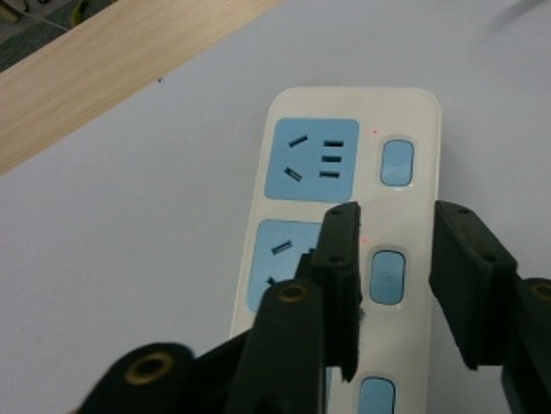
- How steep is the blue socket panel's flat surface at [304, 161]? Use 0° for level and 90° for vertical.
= 0 degrees
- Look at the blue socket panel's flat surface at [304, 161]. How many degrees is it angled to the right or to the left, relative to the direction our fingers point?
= left by 10 degrees
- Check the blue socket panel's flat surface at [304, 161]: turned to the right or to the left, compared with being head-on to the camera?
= left
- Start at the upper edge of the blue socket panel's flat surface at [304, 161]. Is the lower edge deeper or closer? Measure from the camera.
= closer
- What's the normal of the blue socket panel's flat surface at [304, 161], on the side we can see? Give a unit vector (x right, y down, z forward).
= x=-0.36, y=-0.27, z=-0.89
